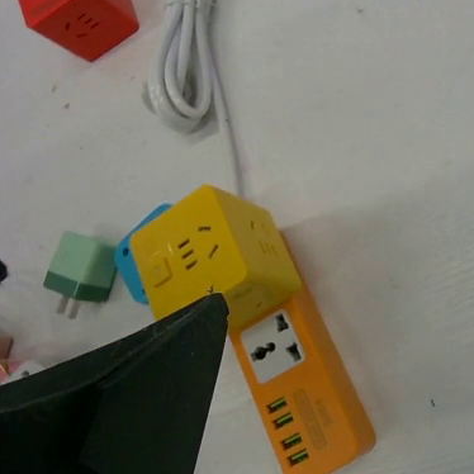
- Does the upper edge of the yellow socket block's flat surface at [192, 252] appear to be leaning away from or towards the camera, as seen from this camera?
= Away
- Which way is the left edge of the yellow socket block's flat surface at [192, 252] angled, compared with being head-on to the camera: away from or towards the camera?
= Away
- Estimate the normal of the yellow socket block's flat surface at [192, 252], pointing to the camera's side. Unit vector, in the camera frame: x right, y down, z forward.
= (-0.55, -0.20, -0.81)
